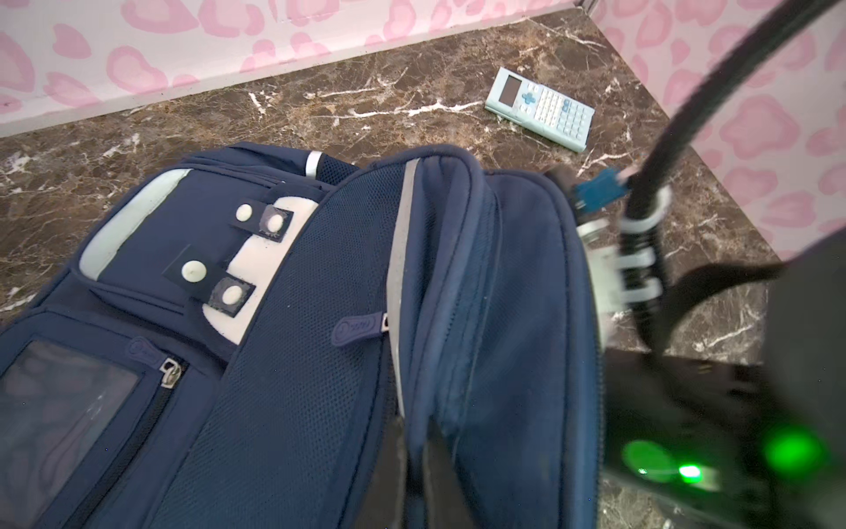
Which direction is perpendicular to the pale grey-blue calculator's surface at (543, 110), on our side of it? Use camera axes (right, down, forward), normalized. (0.15, -0.32, -0.94)
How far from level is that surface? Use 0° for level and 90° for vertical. 1°
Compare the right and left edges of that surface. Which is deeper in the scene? right
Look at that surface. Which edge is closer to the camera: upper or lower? lower
